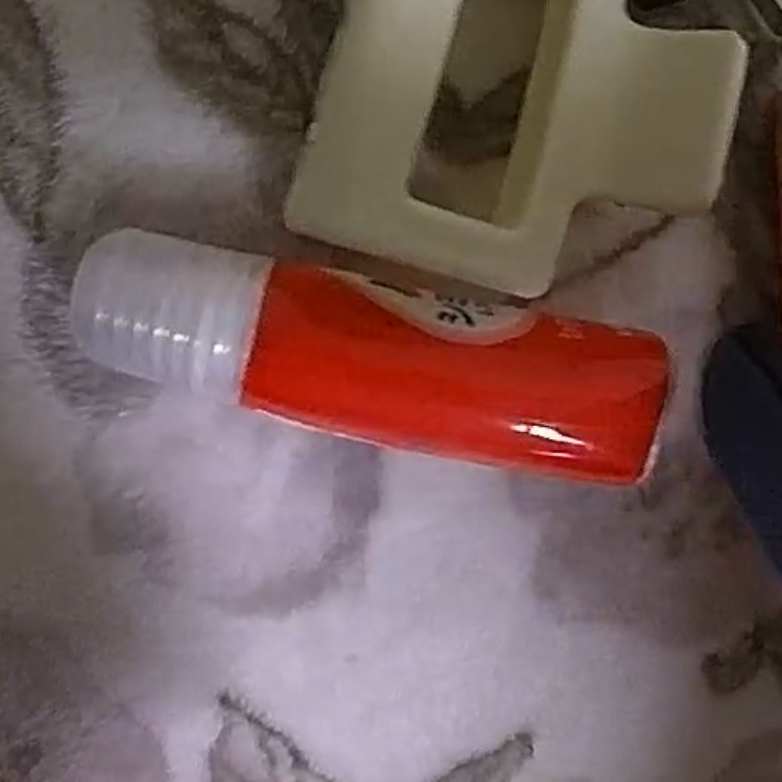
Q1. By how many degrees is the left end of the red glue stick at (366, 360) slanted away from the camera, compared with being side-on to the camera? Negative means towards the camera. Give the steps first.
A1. Ends: left (76, 276); right (660, 425)
Axis, right to left (right, down, forward): x=-0.97, y=-0.25, z=-0.08
Result: -3

